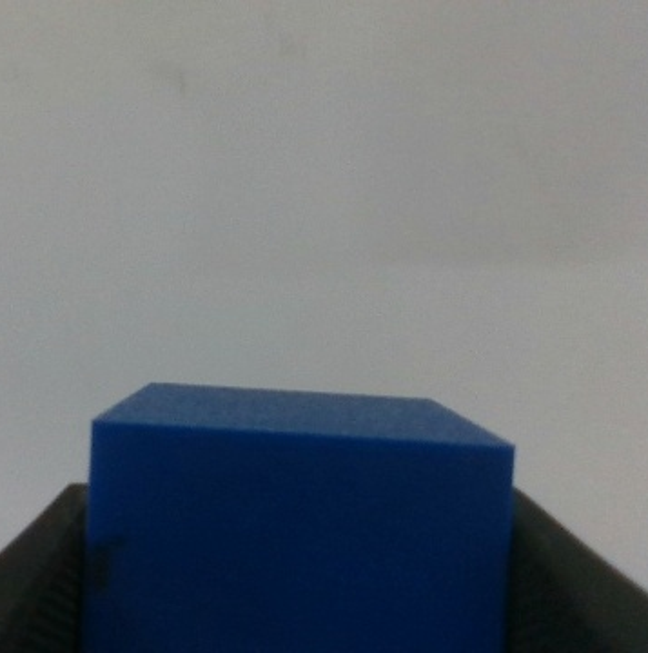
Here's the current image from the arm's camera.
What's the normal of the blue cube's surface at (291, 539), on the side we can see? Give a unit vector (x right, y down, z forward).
(0.11, -0.03, -0.99)
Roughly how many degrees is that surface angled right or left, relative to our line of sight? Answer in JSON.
{"direction": "right", "degrees": 4}
